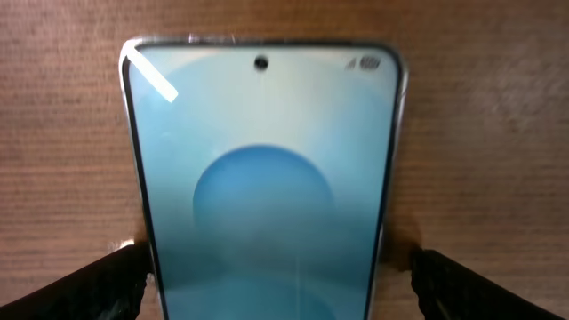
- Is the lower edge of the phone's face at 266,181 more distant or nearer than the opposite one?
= More distant.
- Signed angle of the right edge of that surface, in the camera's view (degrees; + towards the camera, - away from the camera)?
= 3
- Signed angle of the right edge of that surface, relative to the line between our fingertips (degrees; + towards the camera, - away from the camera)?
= -1
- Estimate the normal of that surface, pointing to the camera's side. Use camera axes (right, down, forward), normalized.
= [0.01, 0.32, -0.95]
